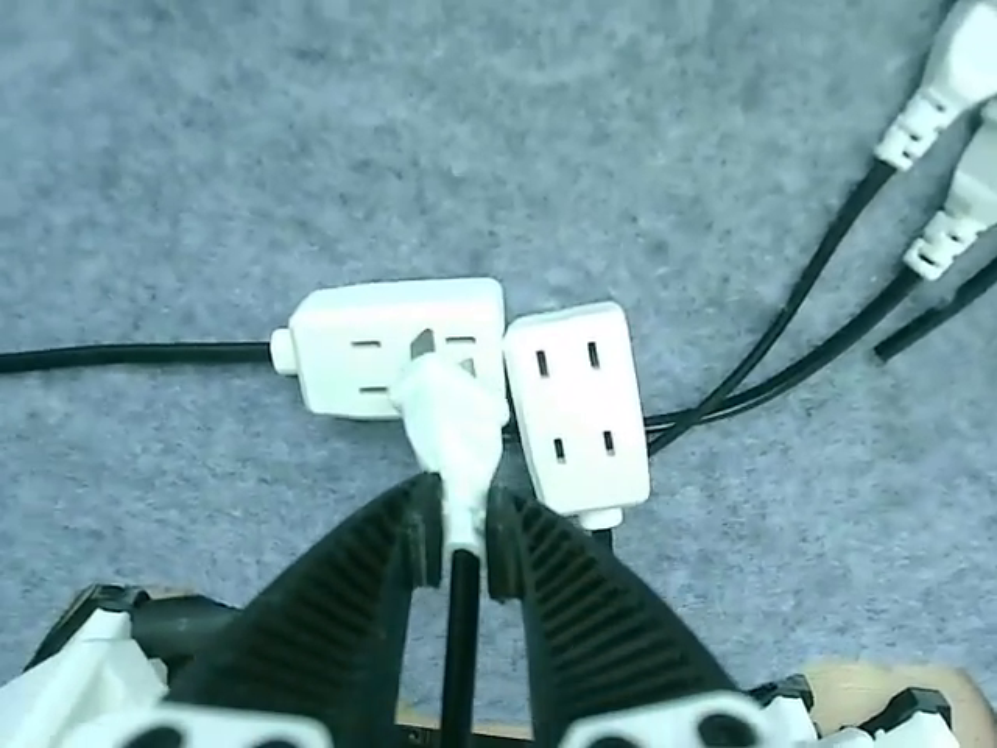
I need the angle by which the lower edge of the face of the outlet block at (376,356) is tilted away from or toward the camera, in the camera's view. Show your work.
Normal (right, down, forward): [0.02, 0.39, -0.92]
Result: 22° away from the camera
